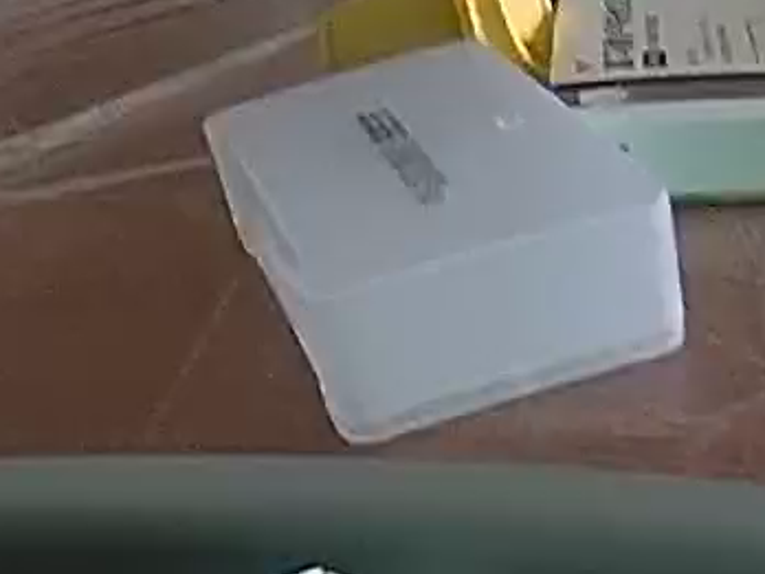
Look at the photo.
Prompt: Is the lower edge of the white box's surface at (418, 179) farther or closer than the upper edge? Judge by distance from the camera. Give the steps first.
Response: Normal (right, down, forward): [-0.22, -0.84, -0.50]
Result: closer

